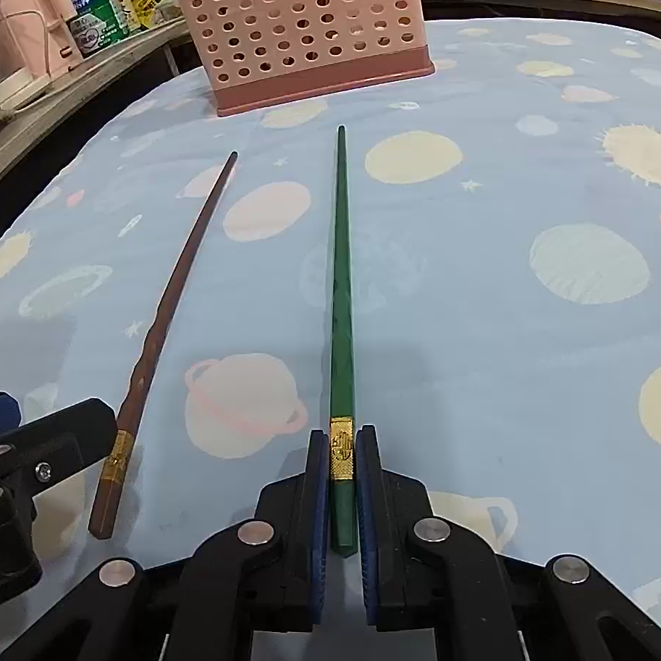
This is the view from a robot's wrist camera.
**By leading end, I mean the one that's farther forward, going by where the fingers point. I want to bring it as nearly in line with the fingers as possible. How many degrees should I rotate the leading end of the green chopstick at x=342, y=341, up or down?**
Turn it down by 34°.

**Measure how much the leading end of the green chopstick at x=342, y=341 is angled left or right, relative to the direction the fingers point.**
Left by 1°.

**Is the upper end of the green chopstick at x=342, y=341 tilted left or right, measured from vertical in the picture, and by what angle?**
0°.

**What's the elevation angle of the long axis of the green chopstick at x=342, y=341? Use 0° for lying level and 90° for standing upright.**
2°.

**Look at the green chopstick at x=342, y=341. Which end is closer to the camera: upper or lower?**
Lower.

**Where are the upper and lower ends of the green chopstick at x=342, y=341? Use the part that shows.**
x=340, y=126 and x=343, y=556

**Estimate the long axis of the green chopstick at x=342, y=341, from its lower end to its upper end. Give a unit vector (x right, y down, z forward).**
x=0.01, y=-0.75, z=0.66

